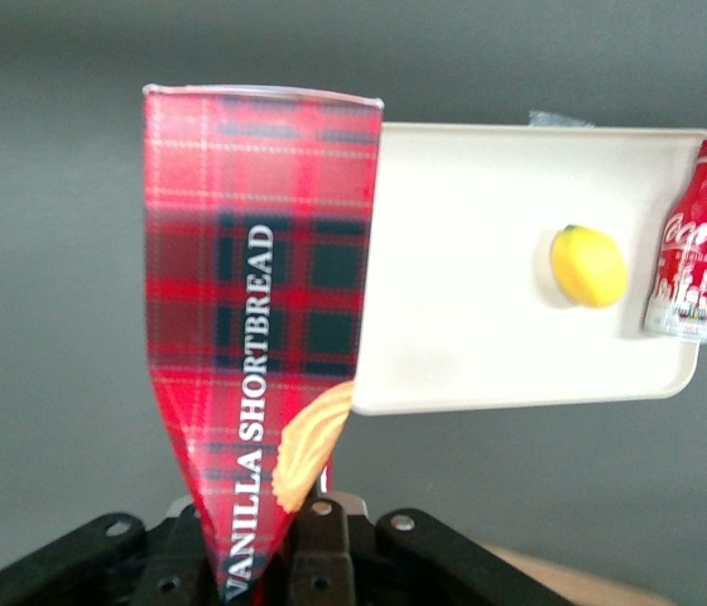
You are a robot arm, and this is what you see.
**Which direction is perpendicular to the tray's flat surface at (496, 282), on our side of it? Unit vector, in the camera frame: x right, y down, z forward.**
x=0.22, y=0.17, z=-0.96

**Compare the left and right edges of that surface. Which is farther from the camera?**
right

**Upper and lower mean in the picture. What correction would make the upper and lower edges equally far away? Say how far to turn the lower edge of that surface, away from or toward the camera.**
turn it toward the camera by 8°

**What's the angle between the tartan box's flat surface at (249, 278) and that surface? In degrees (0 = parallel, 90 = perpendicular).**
4°

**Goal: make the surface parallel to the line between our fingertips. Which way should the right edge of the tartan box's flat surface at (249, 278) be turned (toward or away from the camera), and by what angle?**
turn it toward the camera by 4°

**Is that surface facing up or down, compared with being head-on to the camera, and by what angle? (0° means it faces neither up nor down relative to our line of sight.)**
down by 5°

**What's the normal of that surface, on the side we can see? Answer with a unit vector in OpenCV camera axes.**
x=0.17, y=0.14, z=-0.98

